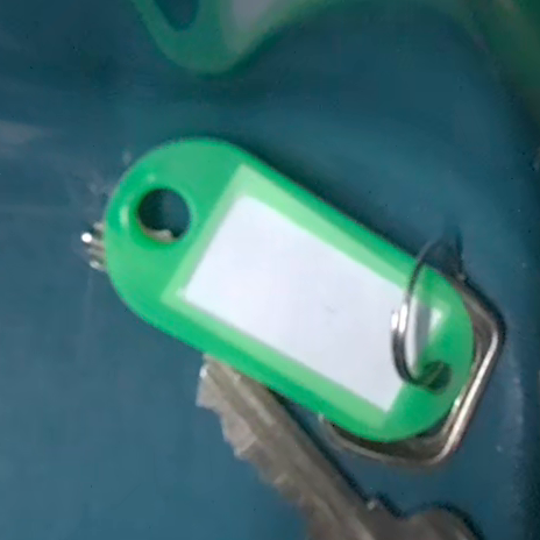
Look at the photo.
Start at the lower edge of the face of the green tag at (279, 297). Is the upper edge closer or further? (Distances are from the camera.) closer
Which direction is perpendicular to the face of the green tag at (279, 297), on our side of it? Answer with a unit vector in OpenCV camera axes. [0.07, 0.16, -0.98]
